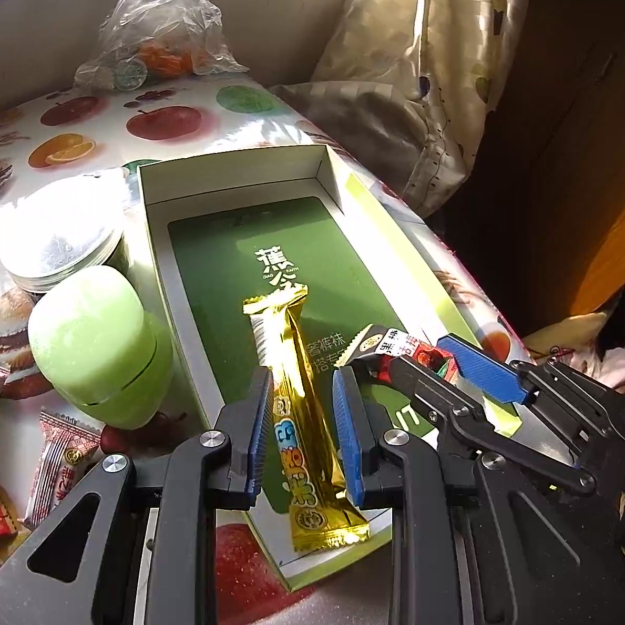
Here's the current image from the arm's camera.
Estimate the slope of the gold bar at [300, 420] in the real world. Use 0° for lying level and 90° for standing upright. 6°.
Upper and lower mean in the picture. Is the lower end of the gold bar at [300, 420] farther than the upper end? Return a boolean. False
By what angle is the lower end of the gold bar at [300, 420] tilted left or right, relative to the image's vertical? 13° right.
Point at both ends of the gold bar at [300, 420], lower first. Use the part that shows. [332, 550] and [270, 286]
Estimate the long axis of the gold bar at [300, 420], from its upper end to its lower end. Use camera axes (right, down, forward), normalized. [0.24, 0.81, -0.54]
